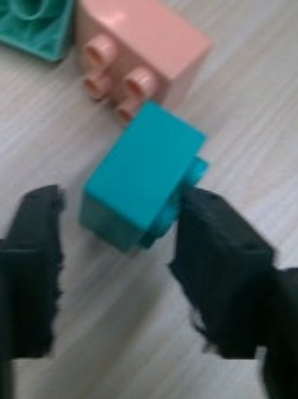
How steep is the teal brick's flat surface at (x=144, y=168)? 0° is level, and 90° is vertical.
2 degrees
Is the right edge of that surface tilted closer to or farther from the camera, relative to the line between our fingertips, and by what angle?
farther from the camera by 4 degrees
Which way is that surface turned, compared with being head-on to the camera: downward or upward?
upward
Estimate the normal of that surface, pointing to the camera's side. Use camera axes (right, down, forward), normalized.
[0.22, -0.31, -0.93]
